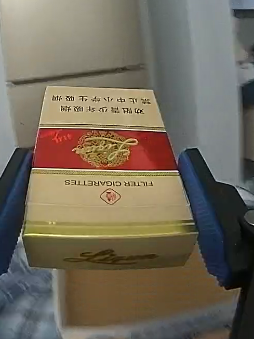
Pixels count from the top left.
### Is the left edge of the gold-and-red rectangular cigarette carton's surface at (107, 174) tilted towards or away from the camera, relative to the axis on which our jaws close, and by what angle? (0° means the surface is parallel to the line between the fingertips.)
2 degrees towards

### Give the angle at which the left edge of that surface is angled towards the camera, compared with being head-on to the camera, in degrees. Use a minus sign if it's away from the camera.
4

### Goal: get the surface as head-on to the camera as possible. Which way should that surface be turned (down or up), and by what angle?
Turn it 43 degrees down

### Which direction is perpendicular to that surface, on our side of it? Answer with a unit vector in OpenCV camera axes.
x=0.09, y=-0.69, z=-0.72

